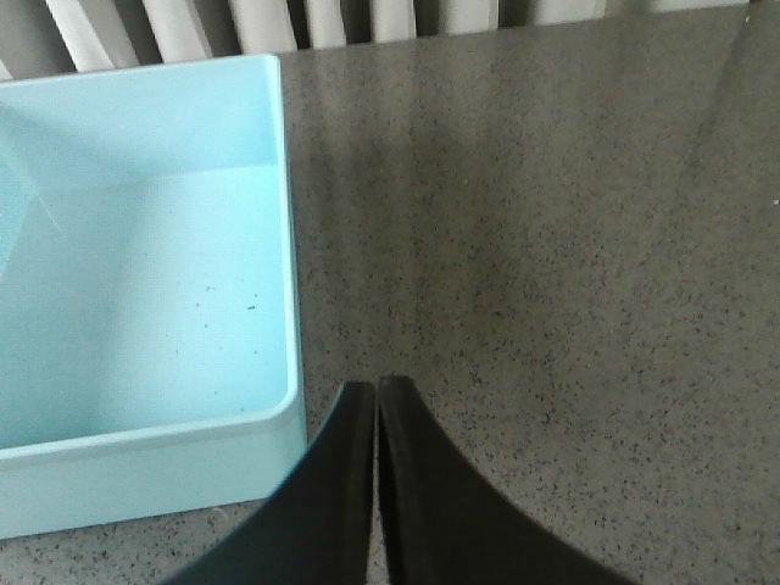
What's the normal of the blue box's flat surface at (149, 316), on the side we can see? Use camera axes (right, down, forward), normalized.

x=-0.05, y=-0.64, z=-0.77

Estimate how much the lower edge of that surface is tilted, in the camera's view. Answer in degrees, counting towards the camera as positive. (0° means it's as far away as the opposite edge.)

40

